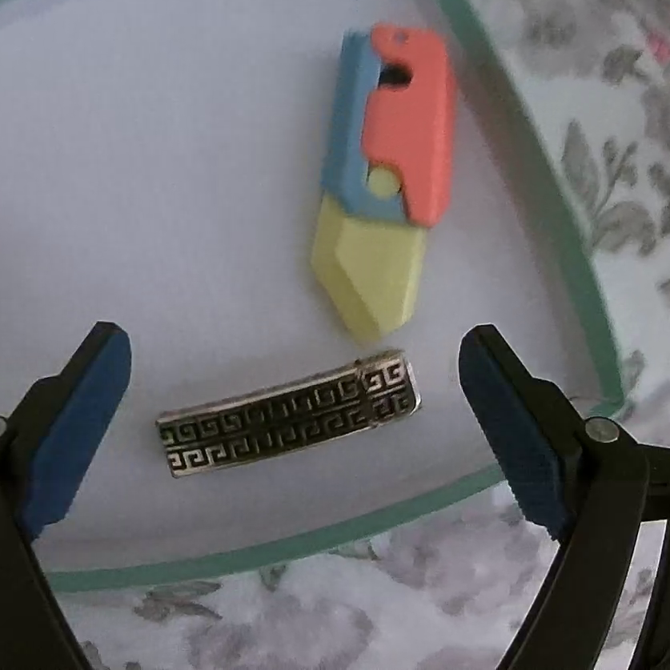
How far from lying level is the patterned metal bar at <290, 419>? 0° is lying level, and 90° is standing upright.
4°.
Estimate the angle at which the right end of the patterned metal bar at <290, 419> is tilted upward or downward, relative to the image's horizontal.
Up by 17°.
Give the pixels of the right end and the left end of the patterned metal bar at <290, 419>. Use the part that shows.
<413, 376> and <163, 452>
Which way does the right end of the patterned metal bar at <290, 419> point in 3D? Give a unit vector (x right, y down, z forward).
(0.94, -0.31, 0.14)
